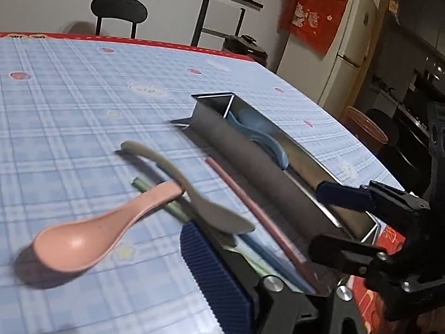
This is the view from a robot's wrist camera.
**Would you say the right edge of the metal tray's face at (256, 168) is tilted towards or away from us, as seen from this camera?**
towards us

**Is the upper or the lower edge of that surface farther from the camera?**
the lower edge

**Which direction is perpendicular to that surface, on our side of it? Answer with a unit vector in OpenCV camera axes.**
(-0.64, 0.30, -0.71)

